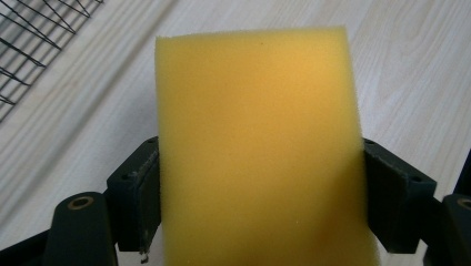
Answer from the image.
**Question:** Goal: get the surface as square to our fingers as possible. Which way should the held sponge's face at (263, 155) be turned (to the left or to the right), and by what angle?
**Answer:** Turn it 2° left.

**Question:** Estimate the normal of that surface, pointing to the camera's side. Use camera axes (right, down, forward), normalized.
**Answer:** (0.03, -0.04, -1.00)

